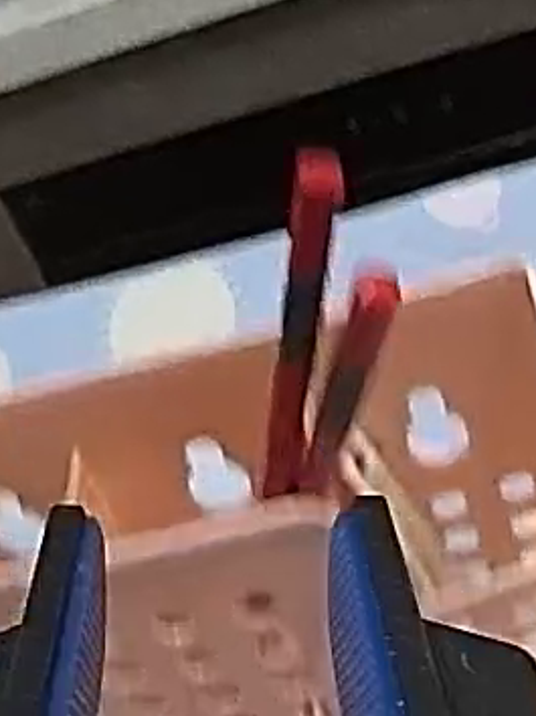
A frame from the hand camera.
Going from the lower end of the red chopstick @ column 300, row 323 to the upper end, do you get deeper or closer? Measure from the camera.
Closer
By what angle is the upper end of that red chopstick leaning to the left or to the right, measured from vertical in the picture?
8° right
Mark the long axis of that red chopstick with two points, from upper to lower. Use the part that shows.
column 322, row 148 and column 276, row 498
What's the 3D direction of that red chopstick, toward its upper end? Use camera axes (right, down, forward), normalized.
[0.09, -0.75, -0.66]
